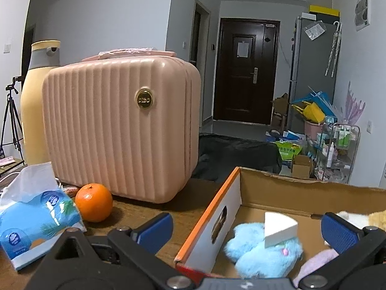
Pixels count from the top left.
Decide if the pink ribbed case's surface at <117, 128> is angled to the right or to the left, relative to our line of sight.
left
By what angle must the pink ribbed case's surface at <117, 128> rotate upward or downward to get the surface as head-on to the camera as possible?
turn it 16° up
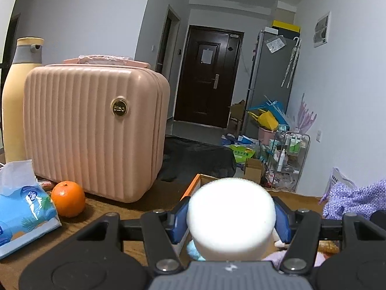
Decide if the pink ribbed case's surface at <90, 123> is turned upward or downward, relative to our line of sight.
down
